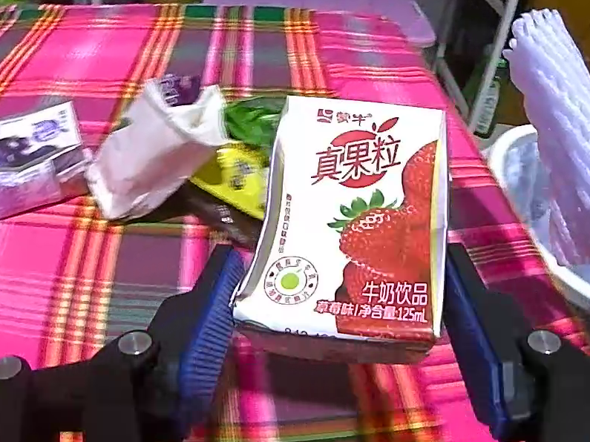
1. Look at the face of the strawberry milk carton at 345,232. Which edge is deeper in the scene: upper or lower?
Upper.
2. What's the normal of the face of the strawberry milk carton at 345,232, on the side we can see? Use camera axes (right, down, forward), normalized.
x=-0.07, y=-0.39, z=-0.92
